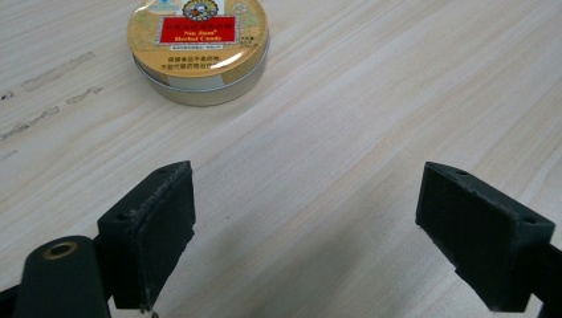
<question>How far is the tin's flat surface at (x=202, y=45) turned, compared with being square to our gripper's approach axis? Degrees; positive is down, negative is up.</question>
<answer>-42</answer>
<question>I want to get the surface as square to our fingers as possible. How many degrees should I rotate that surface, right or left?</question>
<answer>turn it left by 3 deg</answer>
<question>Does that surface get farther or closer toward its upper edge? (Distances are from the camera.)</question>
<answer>farther</answer>
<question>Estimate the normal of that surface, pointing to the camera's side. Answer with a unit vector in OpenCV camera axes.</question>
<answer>(0.04, -0.42, -0.91)</answer>
